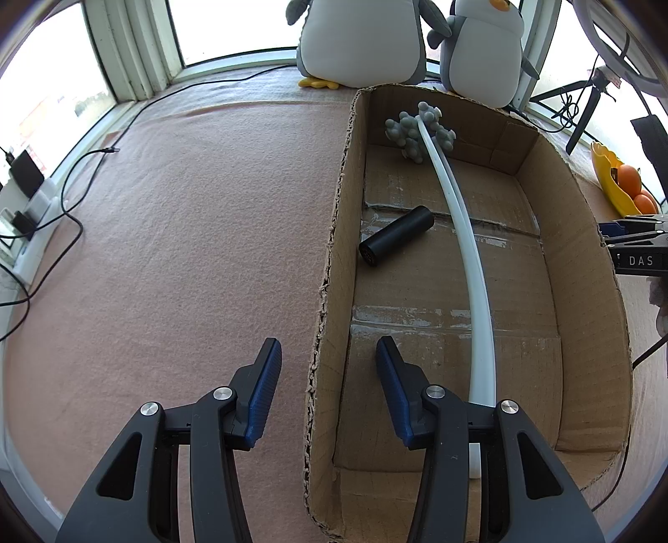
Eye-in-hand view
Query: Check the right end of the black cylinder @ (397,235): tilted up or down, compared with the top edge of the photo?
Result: Up
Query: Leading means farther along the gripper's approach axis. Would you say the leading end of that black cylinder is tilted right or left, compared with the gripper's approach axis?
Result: Right
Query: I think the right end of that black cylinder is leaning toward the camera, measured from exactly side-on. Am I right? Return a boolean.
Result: False
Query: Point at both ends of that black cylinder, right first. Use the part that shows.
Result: (432,211) and (362,258)
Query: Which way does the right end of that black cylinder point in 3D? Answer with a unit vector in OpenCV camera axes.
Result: (0.80, -0.53, 0.28)
